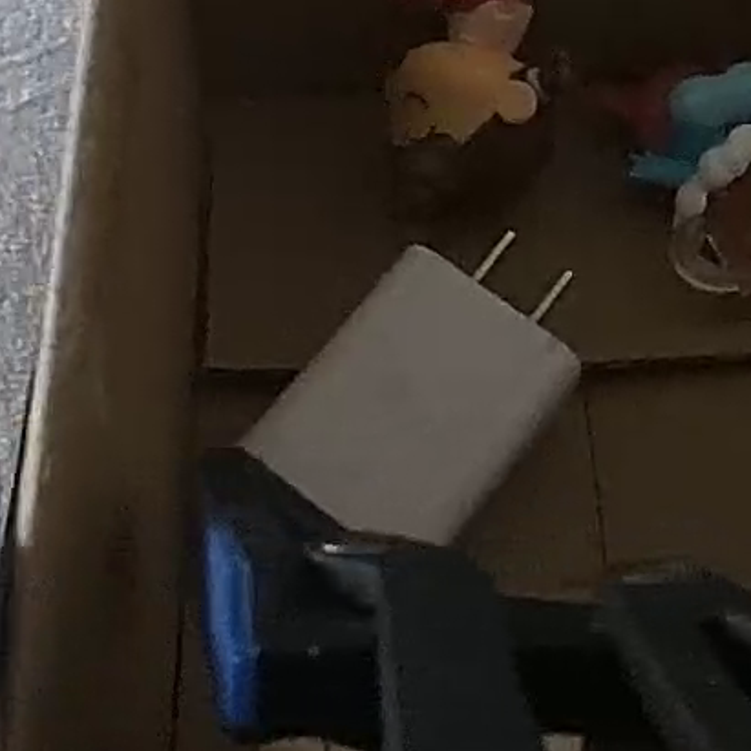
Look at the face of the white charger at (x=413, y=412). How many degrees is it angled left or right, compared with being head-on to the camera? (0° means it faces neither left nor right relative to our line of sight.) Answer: right by 4°
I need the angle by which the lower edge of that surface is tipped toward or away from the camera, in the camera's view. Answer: toward the camera by 19°
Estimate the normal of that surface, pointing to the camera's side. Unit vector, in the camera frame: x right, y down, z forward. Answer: x=0.04, y=-0.35, z=-0.93
